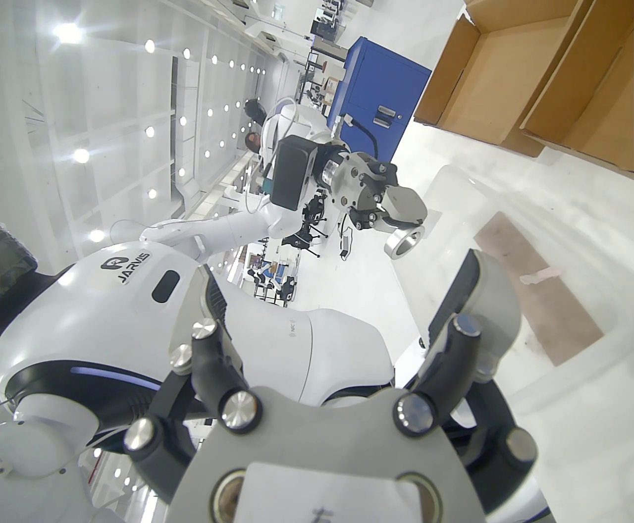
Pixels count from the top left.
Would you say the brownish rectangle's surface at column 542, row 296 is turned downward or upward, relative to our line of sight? Up
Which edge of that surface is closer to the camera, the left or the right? Right
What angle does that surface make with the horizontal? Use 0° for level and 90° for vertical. 1°
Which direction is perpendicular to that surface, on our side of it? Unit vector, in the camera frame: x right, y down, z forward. x=-0.94, y=-0.23, z=-0.24
